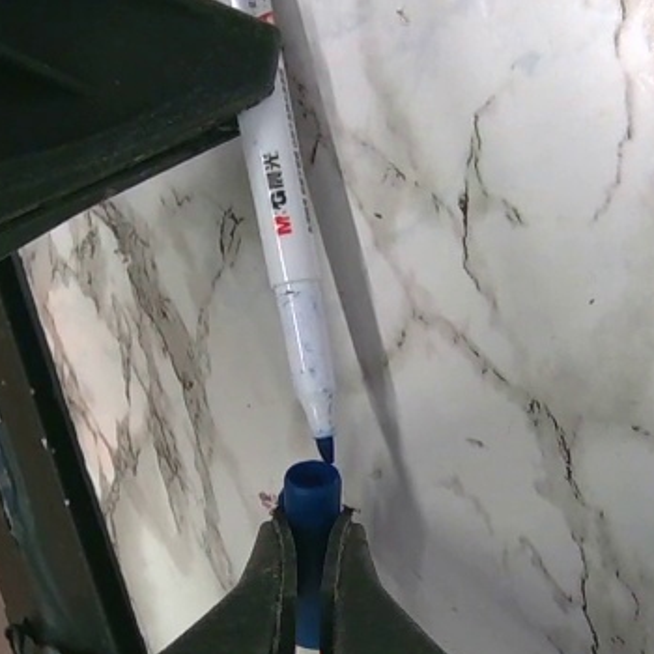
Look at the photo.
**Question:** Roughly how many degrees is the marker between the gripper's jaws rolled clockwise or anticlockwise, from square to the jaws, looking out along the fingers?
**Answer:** 13° anticlockwise

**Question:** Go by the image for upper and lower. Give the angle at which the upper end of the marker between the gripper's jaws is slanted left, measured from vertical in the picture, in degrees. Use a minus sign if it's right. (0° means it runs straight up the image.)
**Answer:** 10

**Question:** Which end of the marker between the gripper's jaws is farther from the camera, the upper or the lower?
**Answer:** the upper end

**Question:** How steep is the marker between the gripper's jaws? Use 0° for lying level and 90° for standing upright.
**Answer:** 6°

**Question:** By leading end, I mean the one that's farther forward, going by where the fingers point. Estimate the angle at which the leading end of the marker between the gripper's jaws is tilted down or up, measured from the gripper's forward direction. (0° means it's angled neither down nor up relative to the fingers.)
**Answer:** 45° up

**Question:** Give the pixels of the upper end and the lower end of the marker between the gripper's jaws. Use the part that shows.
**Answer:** (256, 58) and (328, 462)

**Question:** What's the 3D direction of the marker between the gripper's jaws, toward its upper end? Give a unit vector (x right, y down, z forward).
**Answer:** (-0.17, -0.98, 0.08)

